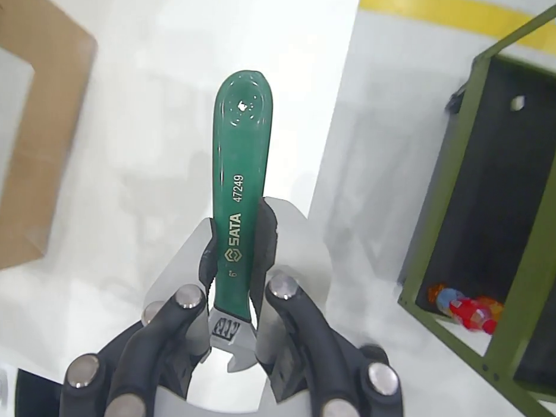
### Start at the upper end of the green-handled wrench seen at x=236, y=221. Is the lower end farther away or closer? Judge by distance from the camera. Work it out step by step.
Ends: lower x=227, y=371; upper x=244, y=70
Axis, upper to lower (right, down, forward): (-0.10, 0.96, 0.27)
Result: Farther away.

